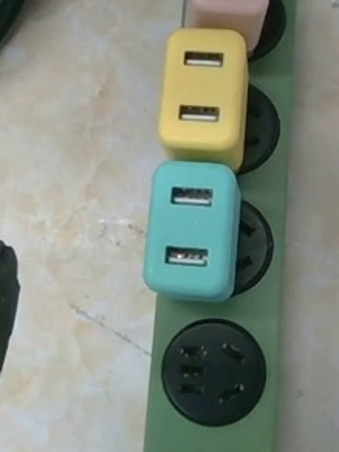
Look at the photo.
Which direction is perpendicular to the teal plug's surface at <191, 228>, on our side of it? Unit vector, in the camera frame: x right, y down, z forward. x=-0.15, y=-0.15, z=-0.98
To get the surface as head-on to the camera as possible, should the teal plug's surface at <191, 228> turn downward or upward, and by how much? turn it 8° down
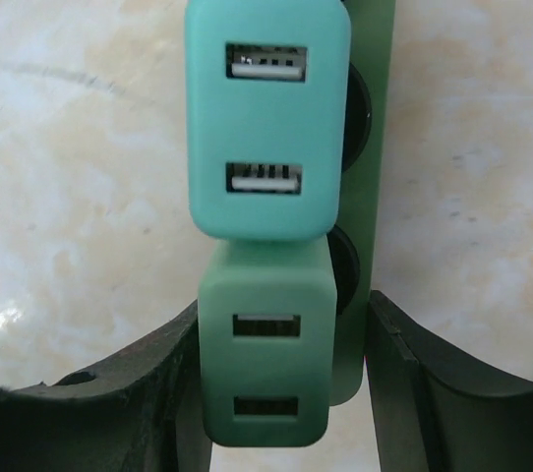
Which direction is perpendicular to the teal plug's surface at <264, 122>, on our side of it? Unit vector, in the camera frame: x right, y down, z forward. x=-0.05, y=0.31, z=-0.95
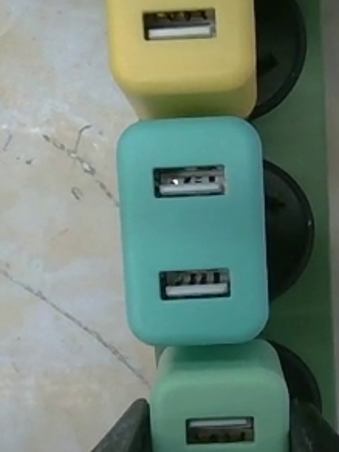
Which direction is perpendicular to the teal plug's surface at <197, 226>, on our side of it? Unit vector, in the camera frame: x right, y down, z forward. x=-0.10, y=0.02, z=-0.99
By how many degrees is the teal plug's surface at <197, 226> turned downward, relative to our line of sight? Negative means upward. 1
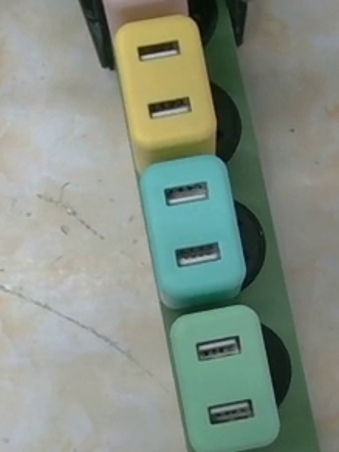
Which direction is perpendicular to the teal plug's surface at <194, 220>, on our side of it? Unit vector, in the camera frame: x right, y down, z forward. x=-0.05, y=-0.16, z=-0.99
